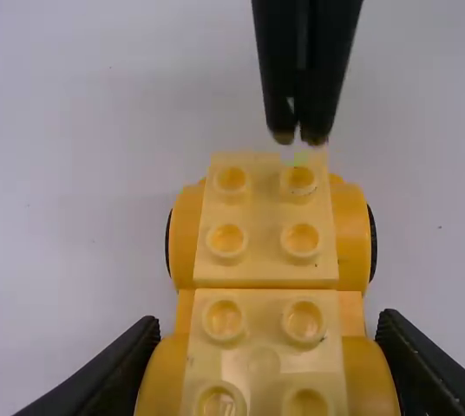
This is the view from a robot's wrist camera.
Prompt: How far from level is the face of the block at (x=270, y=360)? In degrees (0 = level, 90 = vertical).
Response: 3 degrees

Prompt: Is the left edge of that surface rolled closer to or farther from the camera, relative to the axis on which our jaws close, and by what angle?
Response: Farther from the camera by 1 degree

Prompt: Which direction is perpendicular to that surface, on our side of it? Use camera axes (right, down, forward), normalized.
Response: [-0.10, -0.50, -0.86]

